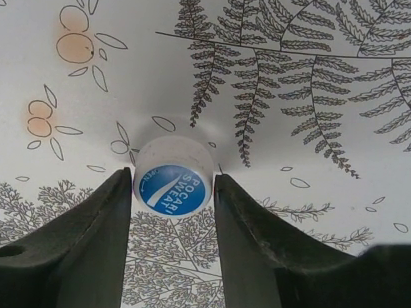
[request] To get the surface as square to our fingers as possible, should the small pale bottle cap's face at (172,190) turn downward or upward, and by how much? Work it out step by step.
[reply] Normal (right, down, forward): (0.02, 0.56, -0.83)
Fingers: (-0.04, -0.80, 0.60)
Result: Turn it 20° down
